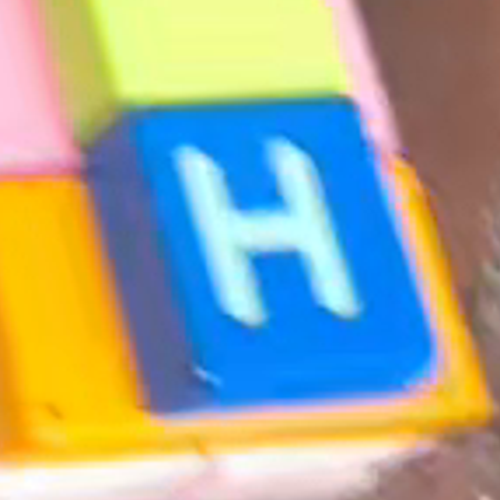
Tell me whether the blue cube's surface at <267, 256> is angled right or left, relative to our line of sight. right
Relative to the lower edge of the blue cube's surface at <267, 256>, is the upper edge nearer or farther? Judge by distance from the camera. farther
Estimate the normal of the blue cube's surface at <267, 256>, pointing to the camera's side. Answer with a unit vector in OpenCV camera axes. x=0.44, y=-0.31, z=-0.85
